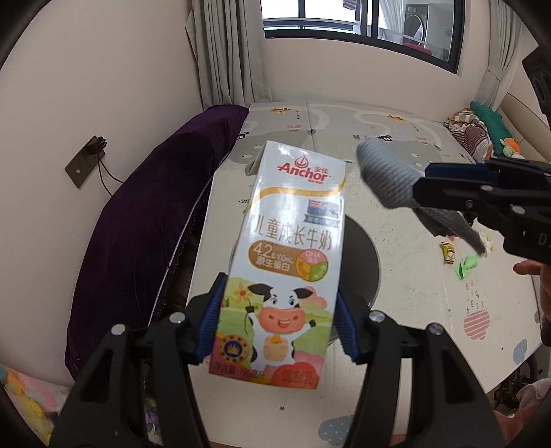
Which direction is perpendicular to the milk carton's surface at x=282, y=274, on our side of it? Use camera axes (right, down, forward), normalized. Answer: (0.12, -0.33, -0.94)
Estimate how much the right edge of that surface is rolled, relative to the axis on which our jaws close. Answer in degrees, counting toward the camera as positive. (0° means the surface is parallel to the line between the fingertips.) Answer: -6
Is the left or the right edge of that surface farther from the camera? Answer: the right edge
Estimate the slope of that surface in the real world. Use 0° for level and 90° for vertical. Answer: 20 degrees
